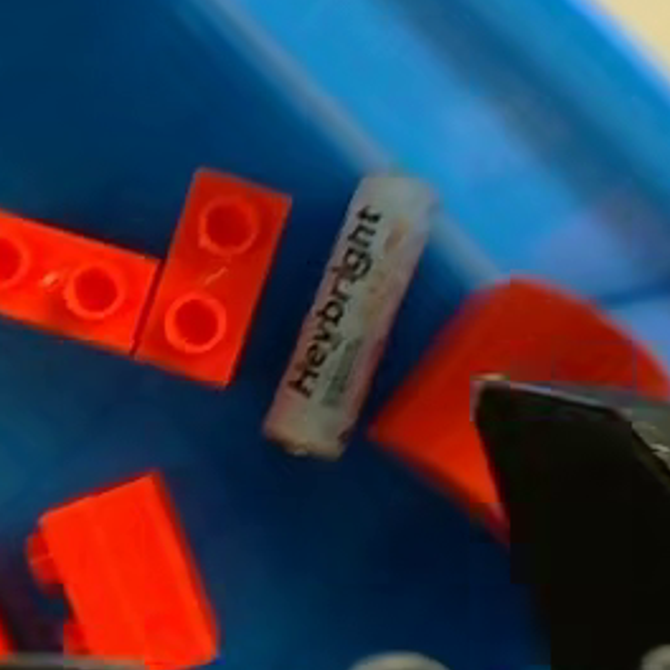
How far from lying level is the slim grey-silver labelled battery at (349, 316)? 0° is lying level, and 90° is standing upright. 1°.
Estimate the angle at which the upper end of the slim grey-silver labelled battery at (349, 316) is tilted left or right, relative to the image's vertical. Right by 21°.
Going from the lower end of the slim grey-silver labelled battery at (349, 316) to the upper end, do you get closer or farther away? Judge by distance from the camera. Farther away.
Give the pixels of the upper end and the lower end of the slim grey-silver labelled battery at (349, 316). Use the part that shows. (404, 173) and (297, 454)
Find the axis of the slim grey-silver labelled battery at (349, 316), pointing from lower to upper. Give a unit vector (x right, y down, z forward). (0.35, -0.93, 0.14)
